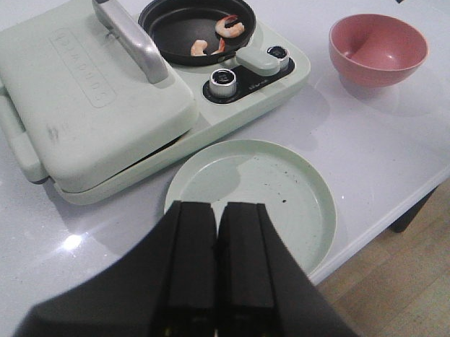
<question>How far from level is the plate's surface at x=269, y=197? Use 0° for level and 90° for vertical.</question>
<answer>0 degrees</answer>
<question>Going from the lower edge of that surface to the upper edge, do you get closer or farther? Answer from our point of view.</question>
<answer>farther</answer>
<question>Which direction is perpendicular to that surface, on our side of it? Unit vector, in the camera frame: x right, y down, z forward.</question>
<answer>x=0.01, y=-0.56, z=-0.83</answer>
